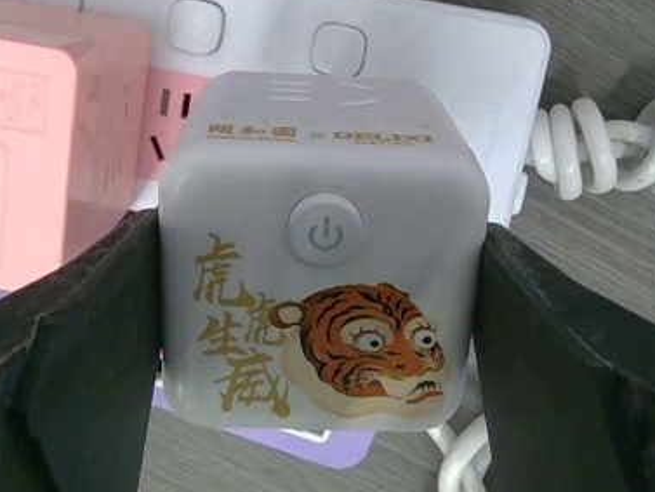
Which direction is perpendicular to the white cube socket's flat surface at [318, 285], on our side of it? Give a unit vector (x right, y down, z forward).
x=0.00, y=0.31, z=-0.95
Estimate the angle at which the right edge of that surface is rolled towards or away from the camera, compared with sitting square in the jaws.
Away by 1 degree
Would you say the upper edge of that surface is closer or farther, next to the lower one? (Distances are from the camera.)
Closer
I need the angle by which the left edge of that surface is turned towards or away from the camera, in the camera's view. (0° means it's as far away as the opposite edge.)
Away by 1 degree
